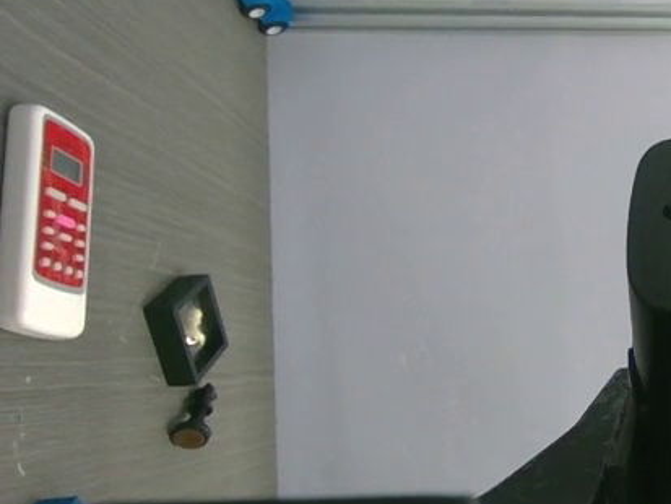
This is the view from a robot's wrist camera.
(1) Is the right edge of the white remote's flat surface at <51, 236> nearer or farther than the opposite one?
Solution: Farther.
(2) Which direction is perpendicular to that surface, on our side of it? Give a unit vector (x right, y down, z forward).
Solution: (0.95, -0.07, -0.30)
